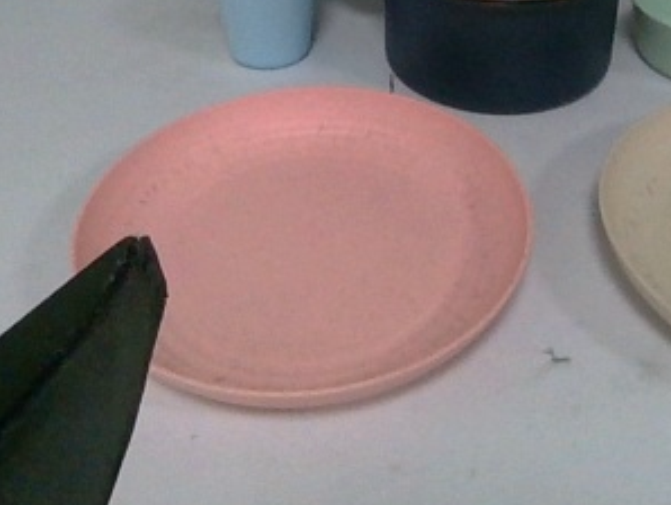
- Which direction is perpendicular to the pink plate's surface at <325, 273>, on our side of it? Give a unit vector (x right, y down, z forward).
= x=-0.06, y=-0.74, z=-0.67
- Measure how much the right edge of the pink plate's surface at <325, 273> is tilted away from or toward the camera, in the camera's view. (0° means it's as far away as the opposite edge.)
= 5° toward the camera
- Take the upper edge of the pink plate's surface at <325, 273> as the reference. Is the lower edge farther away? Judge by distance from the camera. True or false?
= false
